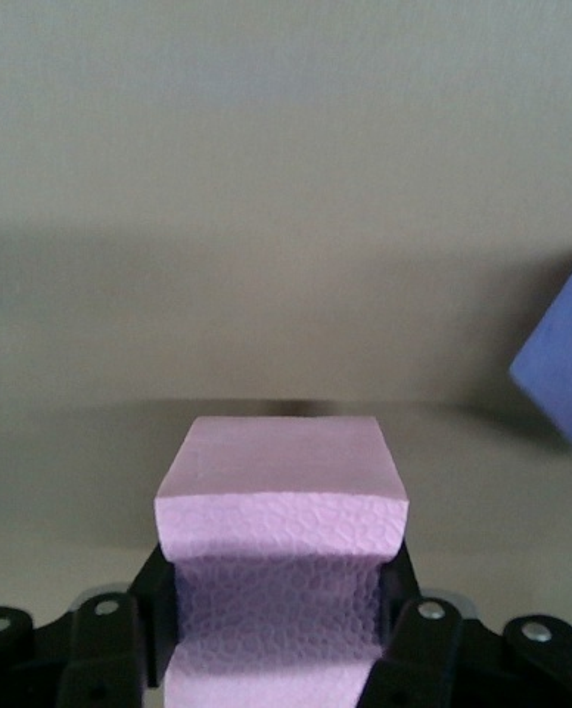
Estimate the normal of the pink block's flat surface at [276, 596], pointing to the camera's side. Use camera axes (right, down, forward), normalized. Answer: [-0.03, 0.16, -0.99]
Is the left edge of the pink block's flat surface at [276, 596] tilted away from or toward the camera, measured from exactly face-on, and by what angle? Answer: 3 degrees away.
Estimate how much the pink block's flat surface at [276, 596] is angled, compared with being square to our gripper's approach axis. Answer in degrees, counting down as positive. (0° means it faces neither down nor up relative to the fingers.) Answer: 5
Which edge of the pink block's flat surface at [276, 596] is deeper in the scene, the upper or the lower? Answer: Lower.
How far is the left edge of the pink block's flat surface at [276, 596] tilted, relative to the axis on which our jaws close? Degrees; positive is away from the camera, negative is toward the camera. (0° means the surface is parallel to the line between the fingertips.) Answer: -2
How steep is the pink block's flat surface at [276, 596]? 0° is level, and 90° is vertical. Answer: 12 degrees.
